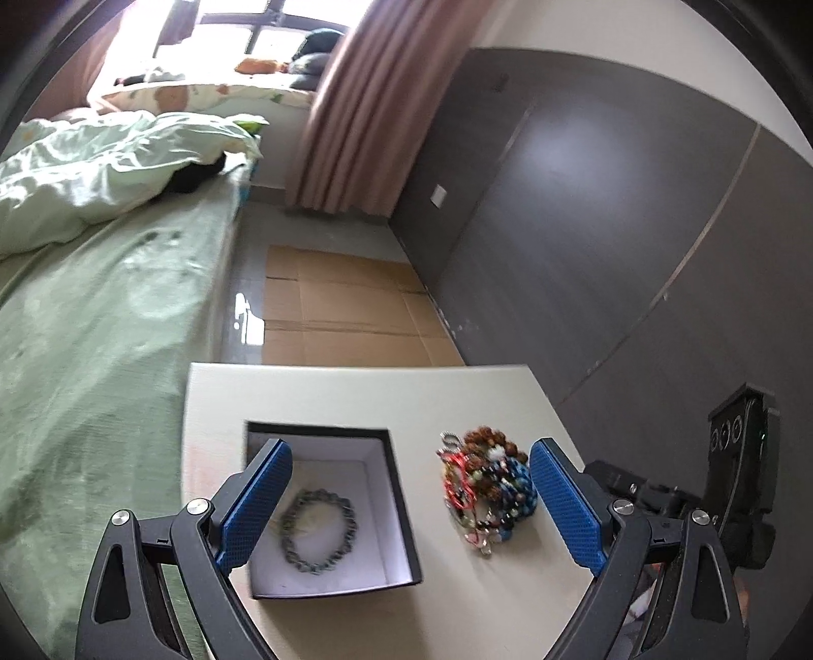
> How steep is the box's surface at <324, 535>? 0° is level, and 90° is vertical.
3°
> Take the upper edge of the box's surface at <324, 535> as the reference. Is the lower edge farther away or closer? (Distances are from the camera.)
Closer
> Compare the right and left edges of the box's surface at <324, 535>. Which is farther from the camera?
The right edge
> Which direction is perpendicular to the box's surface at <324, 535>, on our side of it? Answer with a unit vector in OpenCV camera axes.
[0.41, -0.68, -0.61]
